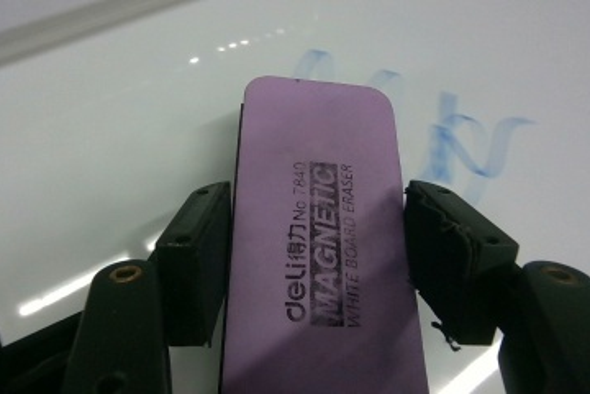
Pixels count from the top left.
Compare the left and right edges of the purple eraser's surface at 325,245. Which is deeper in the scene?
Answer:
right
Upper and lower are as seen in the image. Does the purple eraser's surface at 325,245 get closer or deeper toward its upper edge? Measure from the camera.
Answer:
deeper
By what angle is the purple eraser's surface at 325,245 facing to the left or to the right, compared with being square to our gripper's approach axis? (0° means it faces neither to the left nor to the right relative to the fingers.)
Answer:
8 degrees right
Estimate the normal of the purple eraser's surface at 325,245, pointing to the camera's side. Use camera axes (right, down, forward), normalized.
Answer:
(0.13, -0.40, -0.91)
